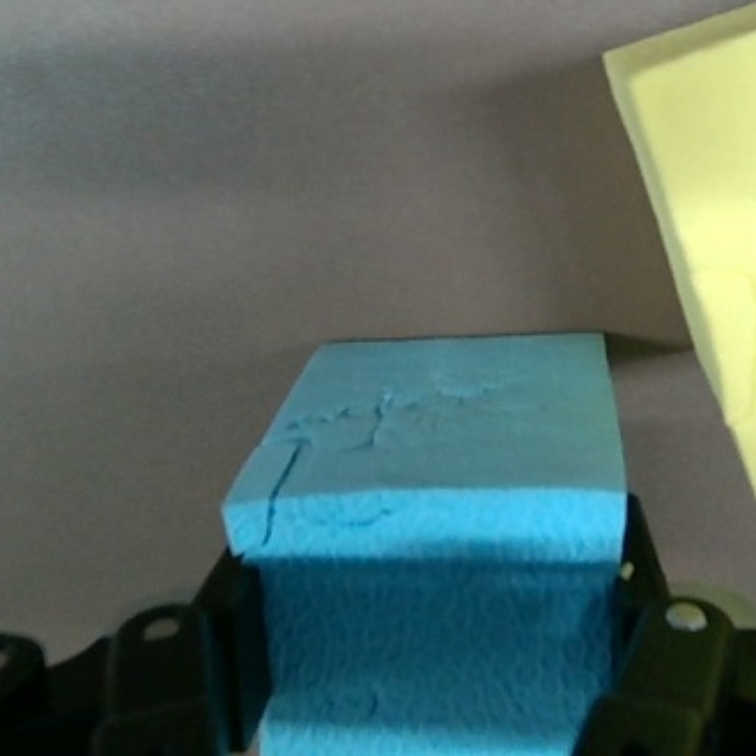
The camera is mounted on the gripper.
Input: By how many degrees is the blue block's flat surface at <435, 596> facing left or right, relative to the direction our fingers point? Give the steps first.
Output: Normal (right, down, forward): [-0.19, 0.35, -0.92]
Fingers: [0.13, -0.30, 0.95]
Result: 4° left
